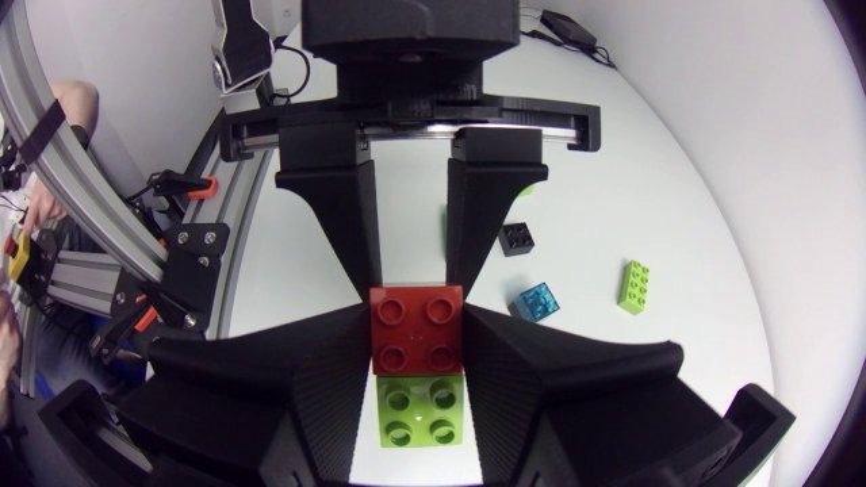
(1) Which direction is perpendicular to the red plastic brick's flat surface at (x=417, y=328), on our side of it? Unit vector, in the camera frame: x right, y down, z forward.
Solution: [0.01, -0.12, -0.99]
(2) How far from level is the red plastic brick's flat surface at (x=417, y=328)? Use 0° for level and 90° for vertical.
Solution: 25 degrees
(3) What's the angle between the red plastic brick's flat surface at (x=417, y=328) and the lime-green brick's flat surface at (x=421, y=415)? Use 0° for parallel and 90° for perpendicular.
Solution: 6 degrees
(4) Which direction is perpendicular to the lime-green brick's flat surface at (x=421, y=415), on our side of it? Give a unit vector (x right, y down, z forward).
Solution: [0.11, -0.15, -0.98]
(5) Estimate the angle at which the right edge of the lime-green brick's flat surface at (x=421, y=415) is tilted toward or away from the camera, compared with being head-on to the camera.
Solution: away from the camera by 4 degrees
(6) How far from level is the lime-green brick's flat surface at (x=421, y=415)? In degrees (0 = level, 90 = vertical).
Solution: 22 degrees
